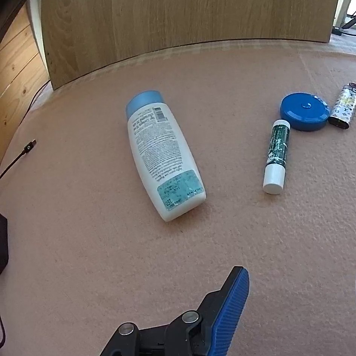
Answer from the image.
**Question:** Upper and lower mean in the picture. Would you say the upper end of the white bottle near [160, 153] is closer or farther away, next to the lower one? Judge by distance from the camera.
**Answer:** Farther away.

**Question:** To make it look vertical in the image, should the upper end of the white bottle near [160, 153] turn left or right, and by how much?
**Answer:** Turn it 22° right.

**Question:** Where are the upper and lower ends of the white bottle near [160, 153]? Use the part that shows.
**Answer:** [139, 93] and [186, 211]

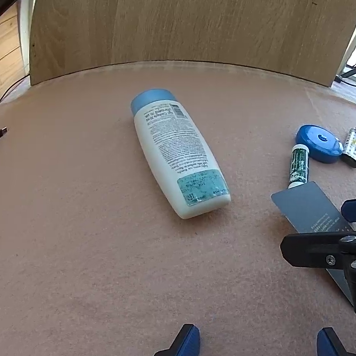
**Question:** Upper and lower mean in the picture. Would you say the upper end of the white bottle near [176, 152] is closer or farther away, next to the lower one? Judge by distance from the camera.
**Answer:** Farther away.

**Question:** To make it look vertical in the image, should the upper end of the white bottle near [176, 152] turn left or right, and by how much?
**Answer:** Turn it 26° right.

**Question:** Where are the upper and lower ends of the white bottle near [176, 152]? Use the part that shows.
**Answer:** [147, 89] and [207, 214]

